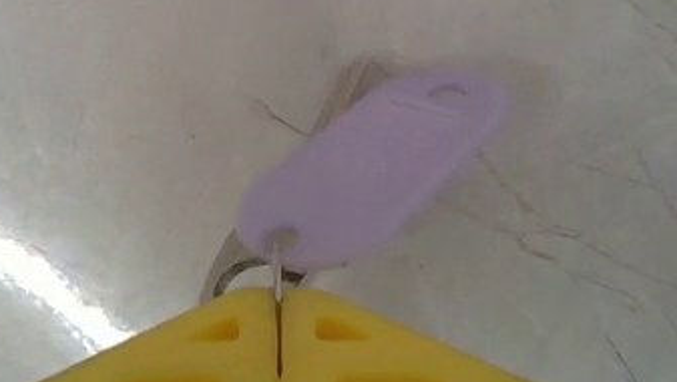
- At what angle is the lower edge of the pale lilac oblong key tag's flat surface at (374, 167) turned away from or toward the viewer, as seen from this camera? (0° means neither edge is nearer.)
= 2 degrees away from the viewer.
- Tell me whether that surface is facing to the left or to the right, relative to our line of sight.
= To the right.
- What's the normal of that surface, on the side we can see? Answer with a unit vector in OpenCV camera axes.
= x=0.11, y=0.06, z=-0.99
